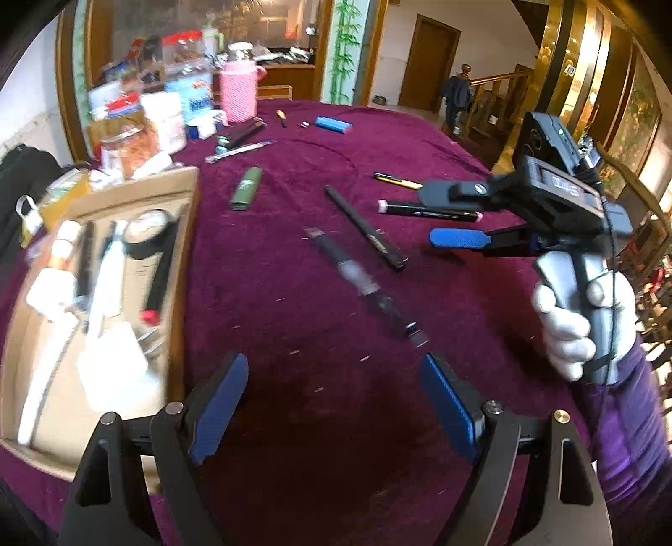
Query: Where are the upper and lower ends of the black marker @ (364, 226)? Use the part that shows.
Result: (324, 187) and (403, 267)
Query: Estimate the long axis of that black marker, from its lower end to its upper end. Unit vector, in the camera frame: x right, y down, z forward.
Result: (-0.52, -0.68, 0.51)
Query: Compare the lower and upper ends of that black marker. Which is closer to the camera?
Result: Lower.
